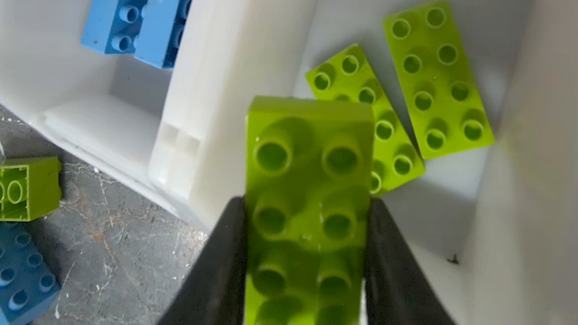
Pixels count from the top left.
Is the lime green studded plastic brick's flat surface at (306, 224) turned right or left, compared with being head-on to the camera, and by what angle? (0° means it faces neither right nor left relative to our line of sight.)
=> Left by 2°
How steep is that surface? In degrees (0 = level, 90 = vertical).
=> 20°
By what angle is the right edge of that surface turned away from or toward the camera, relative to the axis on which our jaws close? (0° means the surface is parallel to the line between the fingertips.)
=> Toward by 2°
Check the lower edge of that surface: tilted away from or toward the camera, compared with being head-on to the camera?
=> Away
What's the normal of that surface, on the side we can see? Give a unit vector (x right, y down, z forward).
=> x=-0.08, y=0.45, z=-0.89
